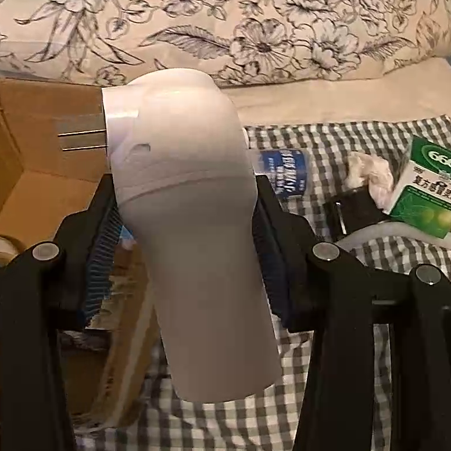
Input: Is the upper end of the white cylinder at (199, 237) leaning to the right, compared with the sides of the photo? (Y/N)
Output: N
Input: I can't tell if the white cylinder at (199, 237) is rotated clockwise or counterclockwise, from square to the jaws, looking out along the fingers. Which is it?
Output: counterclockwise
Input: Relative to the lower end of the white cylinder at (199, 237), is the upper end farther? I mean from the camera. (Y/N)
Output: N
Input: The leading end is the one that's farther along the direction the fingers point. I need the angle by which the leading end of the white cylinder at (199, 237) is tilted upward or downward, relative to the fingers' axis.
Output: upward by 61 degrees
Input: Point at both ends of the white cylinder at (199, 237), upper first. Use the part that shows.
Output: (170, 69) and (229, 400)
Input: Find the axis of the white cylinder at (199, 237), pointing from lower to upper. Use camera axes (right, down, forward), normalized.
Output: (-0.17, -0.97, -0.14)
